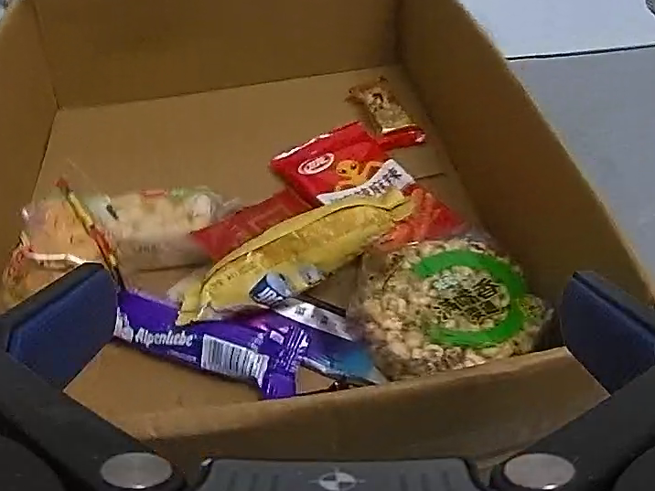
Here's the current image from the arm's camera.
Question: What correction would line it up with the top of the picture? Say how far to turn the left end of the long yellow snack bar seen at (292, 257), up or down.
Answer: Turn it 27 degrees up.

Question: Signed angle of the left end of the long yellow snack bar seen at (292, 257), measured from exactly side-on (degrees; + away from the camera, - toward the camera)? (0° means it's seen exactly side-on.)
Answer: 6

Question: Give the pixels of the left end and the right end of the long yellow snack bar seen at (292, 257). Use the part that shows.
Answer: (173, 316) and (409, 196)

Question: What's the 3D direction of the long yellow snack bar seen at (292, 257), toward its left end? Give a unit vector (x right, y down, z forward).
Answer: [-0.89, 0.46, 0.04]

